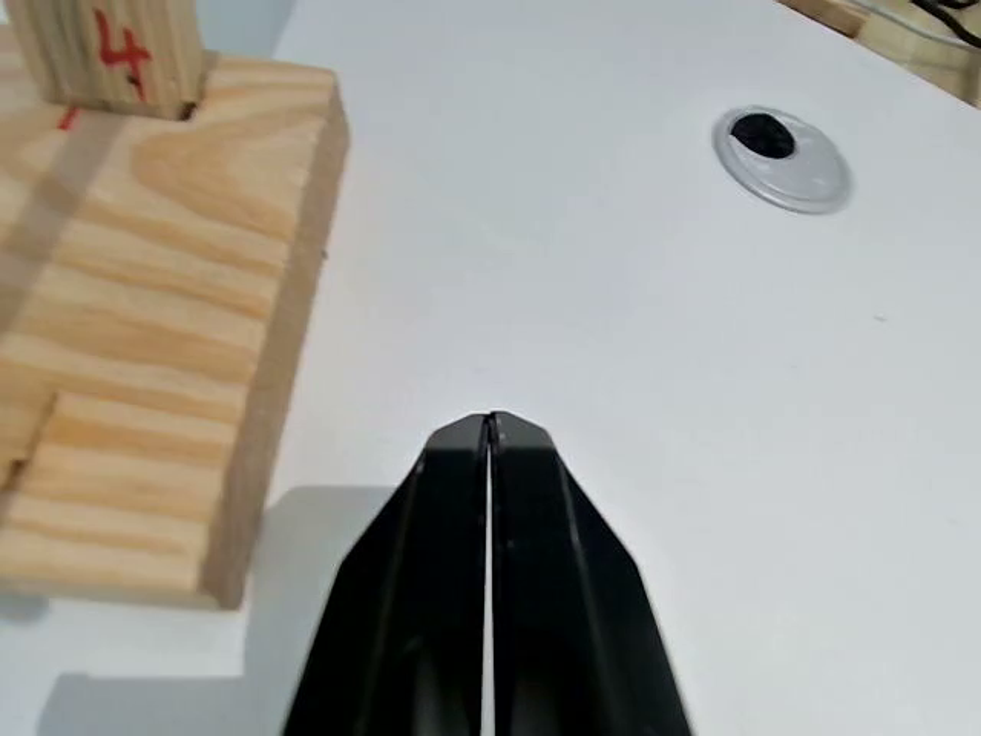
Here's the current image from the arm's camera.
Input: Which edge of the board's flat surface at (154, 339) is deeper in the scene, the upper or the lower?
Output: the upper edge
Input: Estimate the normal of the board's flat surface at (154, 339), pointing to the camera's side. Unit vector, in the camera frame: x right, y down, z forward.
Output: x=0.12, y=-0.45, z=-0.89
